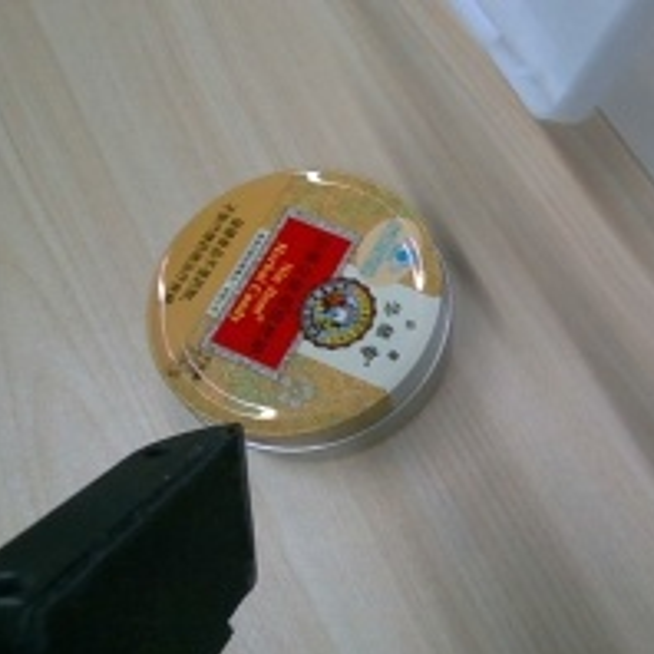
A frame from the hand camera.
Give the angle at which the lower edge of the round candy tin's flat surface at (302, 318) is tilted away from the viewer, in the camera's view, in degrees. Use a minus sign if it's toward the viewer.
-26
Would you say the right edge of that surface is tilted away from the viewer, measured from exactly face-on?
no
